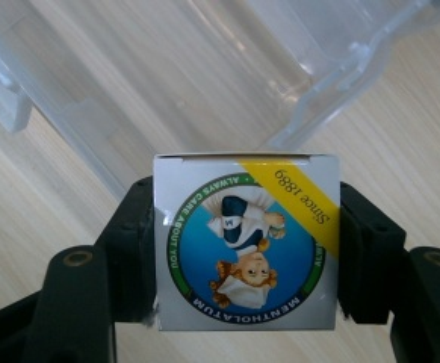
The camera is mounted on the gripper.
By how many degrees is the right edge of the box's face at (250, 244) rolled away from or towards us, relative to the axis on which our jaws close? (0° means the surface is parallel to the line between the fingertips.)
towards us by 1°
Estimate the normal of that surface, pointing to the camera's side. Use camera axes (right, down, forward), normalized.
(0.02, 0.04, -1.00)
